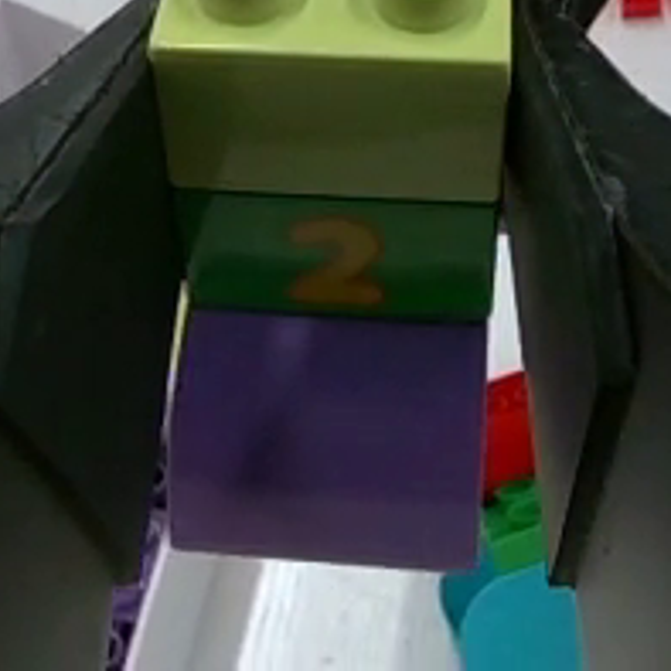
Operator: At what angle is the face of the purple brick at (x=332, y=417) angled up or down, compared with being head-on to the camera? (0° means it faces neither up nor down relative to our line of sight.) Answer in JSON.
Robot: {"direction": "down", "degrees": 6}
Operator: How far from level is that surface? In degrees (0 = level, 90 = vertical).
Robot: 25°
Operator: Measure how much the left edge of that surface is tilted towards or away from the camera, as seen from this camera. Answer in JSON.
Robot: {"direction": "towards", "degrees": 1}
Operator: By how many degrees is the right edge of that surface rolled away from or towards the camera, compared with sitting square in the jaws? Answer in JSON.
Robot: {"direction": "away", "degrees": 4}
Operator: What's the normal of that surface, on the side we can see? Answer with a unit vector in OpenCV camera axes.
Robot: x=0.03, y=0.04, z=-1.00
